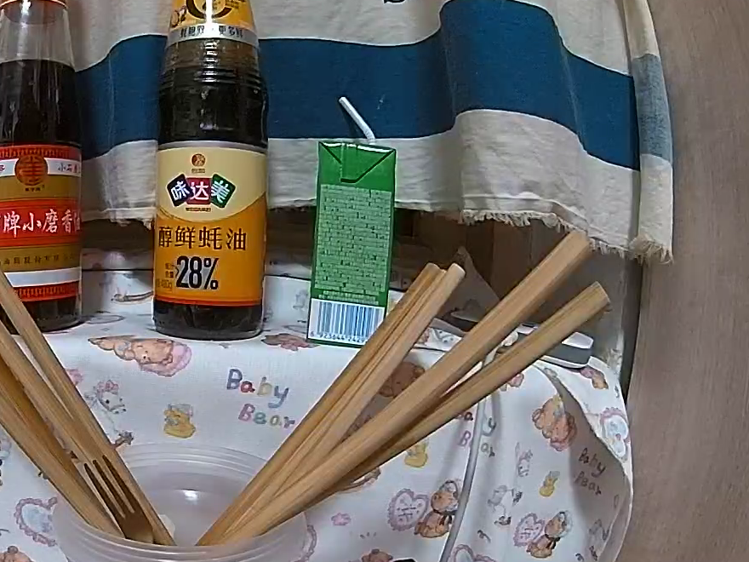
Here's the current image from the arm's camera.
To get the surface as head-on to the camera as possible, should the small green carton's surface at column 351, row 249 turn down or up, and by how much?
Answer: 0°.
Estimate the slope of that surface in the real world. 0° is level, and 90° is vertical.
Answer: 88°.
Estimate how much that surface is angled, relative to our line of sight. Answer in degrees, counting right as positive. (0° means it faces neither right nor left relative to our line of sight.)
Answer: 3
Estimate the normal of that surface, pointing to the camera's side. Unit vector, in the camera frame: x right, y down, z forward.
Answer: (0.09, 0.06, -0.99)
